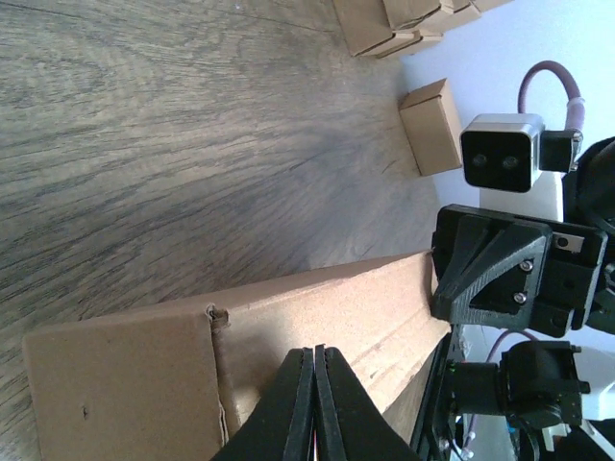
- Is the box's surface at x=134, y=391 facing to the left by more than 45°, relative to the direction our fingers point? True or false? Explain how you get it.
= Normal (right, down, forward): x=-0.53, y=0.05, z=-0.84
Fingers: x=0.01, y=-0.41, z=0.91
Result: false
